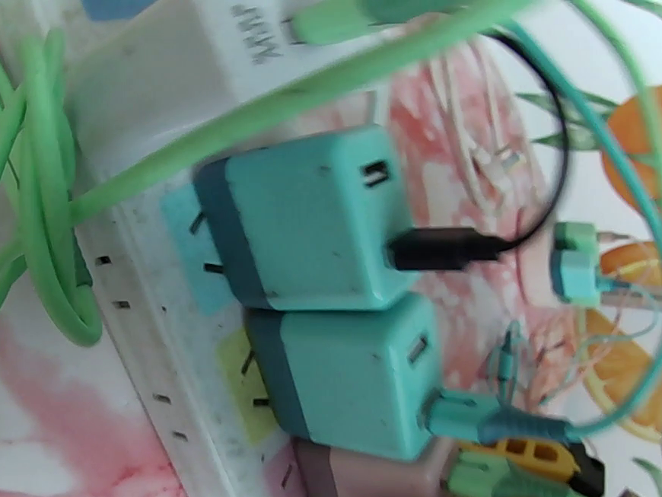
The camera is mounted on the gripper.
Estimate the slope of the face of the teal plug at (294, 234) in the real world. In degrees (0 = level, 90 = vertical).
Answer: 87°
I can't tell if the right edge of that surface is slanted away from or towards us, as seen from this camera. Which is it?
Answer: towards
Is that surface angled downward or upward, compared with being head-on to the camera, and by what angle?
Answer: 22° down
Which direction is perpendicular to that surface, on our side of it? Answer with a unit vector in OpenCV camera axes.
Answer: x=-0.50, y=0.32, z=-0.80
